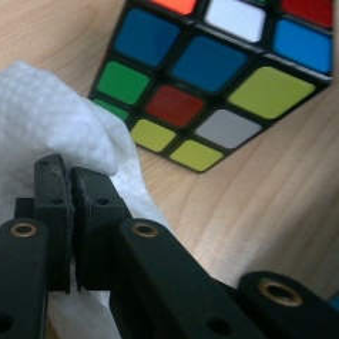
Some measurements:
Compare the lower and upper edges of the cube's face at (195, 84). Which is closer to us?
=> Upper
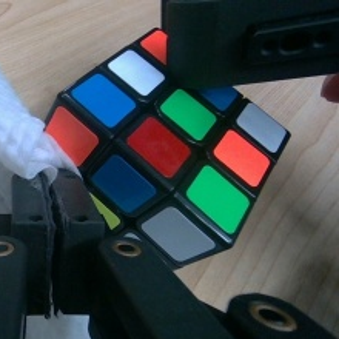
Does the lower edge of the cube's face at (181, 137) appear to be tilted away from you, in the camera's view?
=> No
